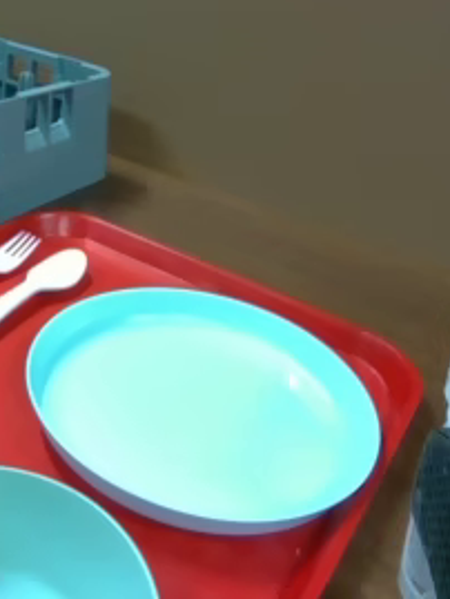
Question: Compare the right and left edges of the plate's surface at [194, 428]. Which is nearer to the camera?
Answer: the left edge

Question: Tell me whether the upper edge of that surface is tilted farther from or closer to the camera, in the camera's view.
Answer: farther from the camera

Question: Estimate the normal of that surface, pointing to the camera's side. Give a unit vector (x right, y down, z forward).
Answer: [0.19, -0.84, -0.51]

